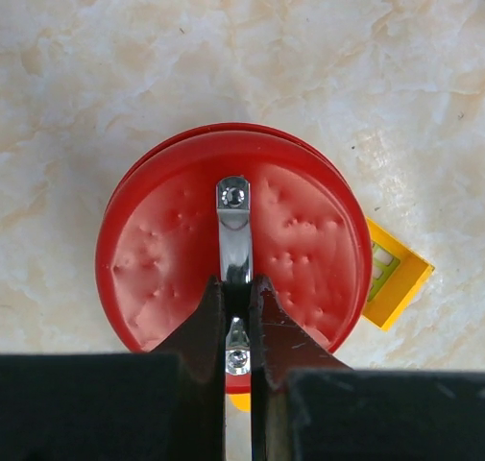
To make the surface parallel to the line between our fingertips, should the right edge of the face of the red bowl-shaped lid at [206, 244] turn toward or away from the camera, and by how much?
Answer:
turn it 7° toward the camera
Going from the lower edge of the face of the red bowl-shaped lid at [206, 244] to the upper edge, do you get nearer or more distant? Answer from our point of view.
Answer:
nearer
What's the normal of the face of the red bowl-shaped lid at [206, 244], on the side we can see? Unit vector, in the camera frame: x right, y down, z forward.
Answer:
(0.12, 0.24, -0.96)
